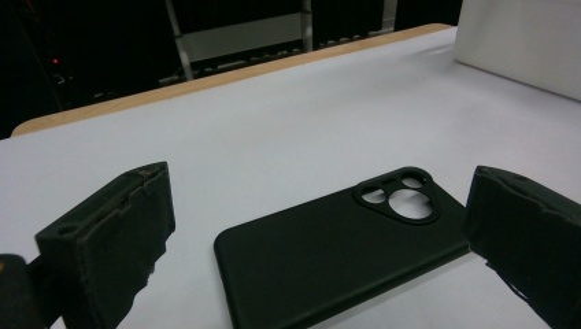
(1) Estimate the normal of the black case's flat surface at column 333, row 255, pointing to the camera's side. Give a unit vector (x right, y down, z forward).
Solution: [-0.06, -0.77, -0.63]
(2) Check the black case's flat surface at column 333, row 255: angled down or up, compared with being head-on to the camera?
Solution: up
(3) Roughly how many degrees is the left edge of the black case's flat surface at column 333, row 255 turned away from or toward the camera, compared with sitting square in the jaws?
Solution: 4° away from the camera
